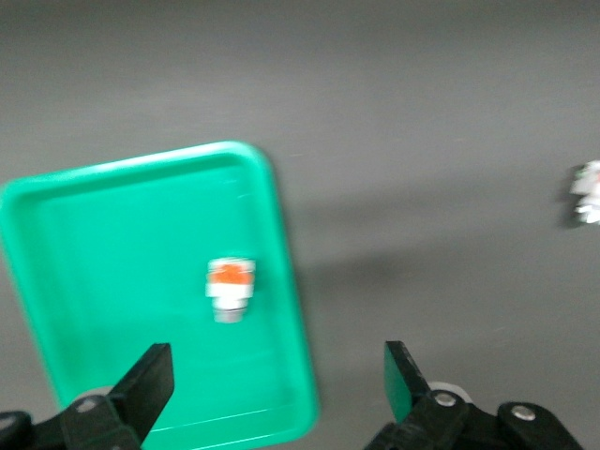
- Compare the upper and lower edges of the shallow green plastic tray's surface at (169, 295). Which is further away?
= Lower.
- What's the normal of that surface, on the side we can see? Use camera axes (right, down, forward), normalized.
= (0.05, 0.18, -0.98)
